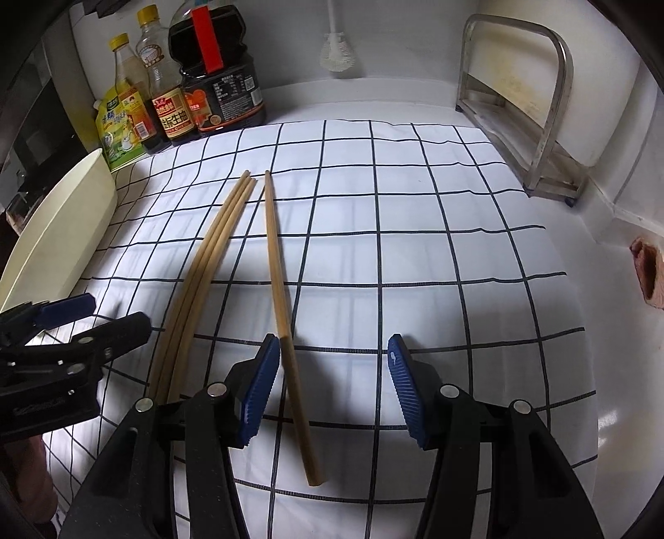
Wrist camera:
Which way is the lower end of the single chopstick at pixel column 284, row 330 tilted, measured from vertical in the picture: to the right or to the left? To the right
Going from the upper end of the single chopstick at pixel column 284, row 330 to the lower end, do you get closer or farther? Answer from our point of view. Closer
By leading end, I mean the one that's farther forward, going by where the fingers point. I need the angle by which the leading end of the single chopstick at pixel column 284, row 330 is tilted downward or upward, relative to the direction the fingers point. 43° upward
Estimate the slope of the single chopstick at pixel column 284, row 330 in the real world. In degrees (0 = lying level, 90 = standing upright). 1°
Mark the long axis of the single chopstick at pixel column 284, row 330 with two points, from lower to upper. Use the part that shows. column 315, row 486 and column 269, row 170
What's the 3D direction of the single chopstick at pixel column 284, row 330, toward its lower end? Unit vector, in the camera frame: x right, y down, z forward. (0.21, 0.80, -0.57)
